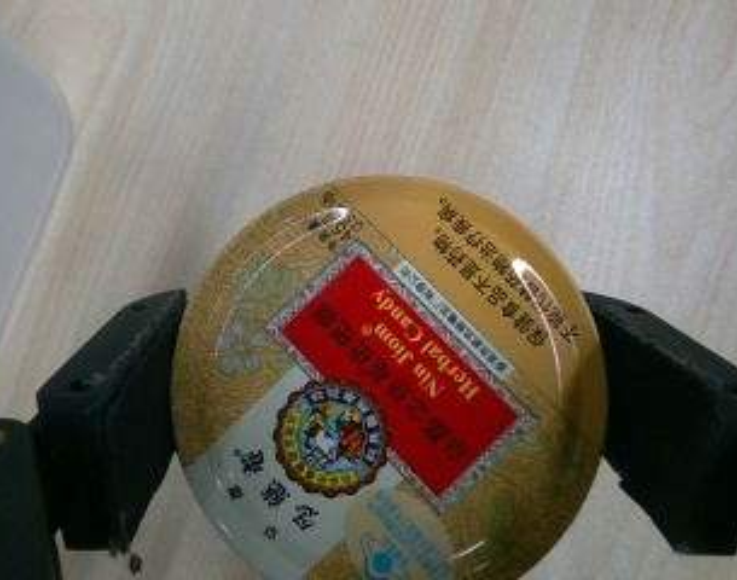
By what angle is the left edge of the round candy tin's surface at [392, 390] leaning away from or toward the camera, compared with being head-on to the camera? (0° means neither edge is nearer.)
Toward by 4°.
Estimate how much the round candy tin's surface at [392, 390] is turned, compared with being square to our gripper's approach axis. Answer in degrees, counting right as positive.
-2
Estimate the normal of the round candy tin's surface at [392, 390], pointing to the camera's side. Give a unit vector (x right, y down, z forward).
(0.03, -0.02, -1.00)
